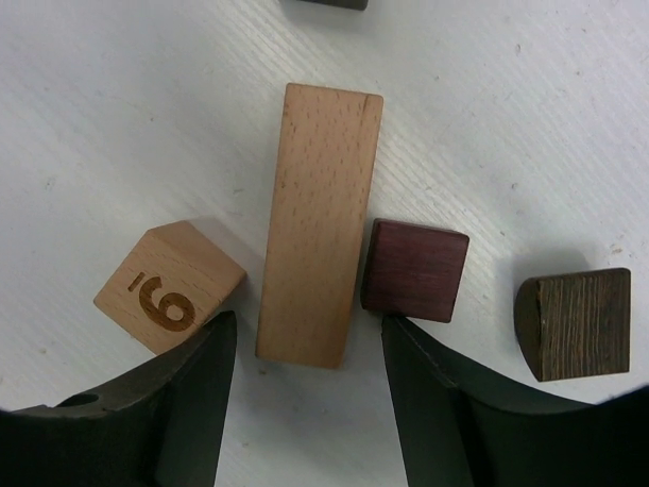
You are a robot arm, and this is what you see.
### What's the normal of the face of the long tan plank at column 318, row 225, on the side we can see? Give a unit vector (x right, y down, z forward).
[-0.01, 0.15, -0.99]

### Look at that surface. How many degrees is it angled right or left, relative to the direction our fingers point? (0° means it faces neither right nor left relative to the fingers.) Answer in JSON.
{"direction": "left", "degrees": 2}

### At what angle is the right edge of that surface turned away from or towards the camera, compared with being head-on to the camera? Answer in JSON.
{"direction": "towards", "degrees": 1}

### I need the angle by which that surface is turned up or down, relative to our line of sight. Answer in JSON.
{"direction": "down", "degrees": 6}

